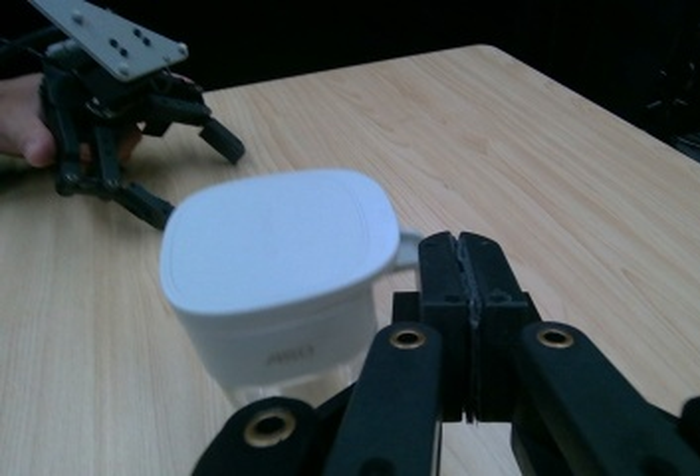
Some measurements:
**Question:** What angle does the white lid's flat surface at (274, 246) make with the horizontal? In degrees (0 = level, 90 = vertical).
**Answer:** 2 degrees.

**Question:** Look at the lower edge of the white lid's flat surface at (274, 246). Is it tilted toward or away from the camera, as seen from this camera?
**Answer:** Toward the camera.

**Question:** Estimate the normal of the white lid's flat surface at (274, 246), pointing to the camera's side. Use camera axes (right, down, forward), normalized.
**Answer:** (-0.04, -0.72, -0.69)

